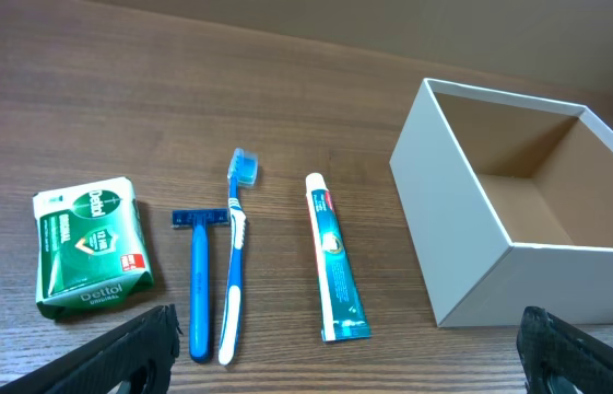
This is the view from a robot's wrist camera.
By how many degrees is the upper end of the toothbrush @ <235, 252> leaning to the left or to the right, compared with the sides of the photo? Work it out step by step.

Ends: upper <240, 148>; lower <230, 364>
Result: To the right by 3 deg.

